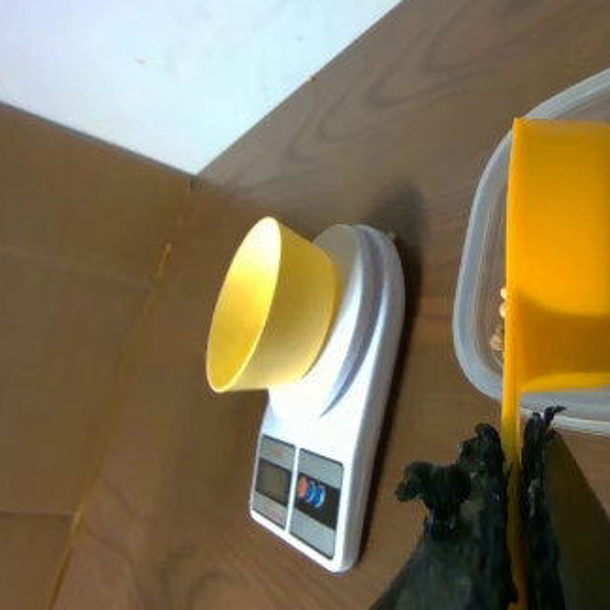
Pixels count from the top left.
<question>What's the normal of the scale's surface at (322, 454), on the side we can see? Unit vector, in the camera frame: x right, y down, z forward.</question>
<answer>(-0.91, -0.16, -0.39)</answer>
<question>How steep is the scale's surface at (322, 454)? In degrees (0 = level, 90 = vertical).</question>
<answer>7 deg.</answer>
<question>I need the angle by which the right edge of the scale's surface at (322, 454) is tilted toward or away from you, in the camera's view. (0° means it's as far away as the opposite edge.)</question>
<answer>Toward me by 64 deg.</answer>
